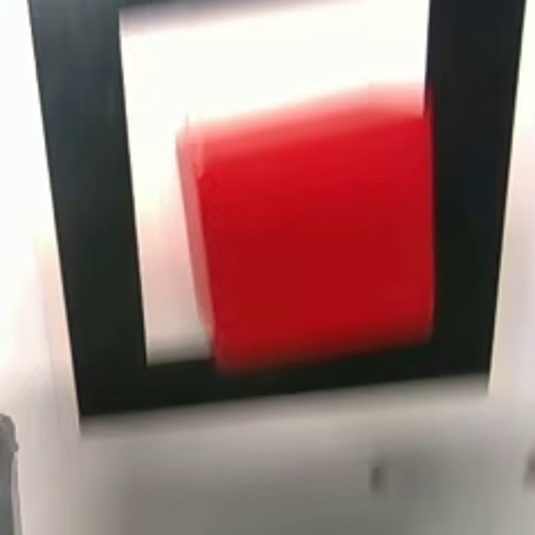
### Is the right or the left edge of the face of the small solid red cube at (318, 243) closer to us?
left

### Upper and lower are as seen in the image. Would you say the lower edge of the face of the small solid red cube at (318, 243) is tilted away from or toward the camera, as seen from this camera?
away

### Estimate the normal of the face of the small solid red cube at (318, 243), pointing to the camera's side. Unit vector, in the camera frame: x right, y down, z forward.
x=0.19, y=0.21, z=-0.96

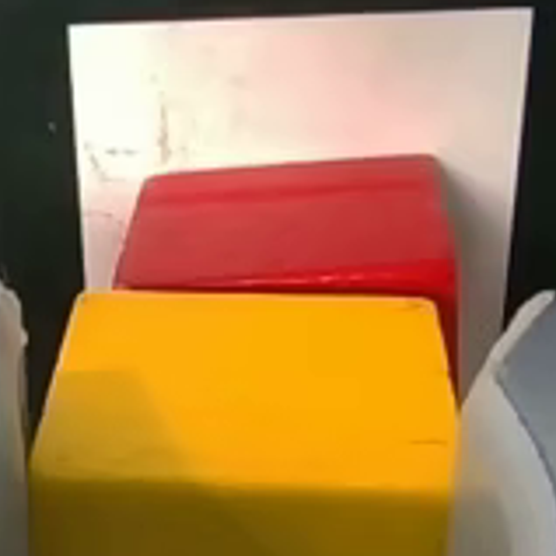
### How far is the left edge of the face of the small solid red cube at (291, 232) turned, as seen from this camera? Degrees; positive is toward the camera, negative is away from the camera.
-5

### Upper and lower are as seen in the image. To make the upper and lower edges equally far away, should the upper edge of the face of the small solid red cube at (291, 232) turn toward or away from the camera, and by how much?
turn it toward the camera by 67 deg

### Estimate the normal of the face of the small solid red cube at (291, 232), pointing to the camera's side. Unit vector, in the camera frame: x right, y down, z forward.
x=-0.03, y=-0.91, z=-0.42

